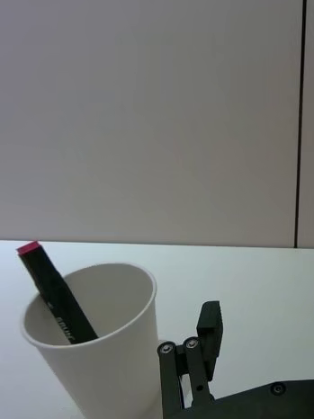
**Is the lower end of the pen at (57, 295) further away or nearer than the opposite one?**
further away

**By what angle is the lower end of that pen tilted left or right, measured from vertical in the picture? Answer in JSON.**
{"direction": "right", "degrees": 31}

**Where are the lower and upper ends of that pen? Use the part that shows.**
(86, 344) and (27, 244)

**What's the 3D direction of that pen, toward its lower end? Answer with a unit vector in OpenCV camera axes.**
[0.43, 0.90, 0.07]

